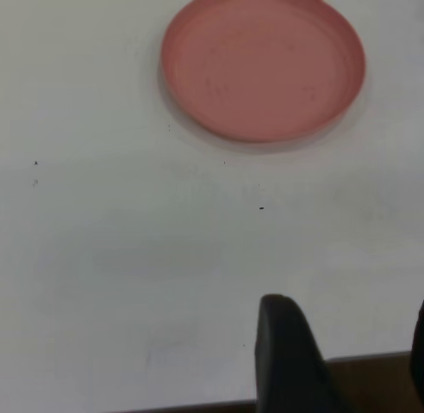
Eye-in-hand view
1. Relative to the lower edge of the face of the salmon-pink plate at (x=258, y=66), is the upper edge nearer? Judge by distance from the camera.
No.
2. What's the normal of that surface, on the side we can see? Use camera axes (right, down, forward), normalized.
[0.07, -0.44, -0.90]
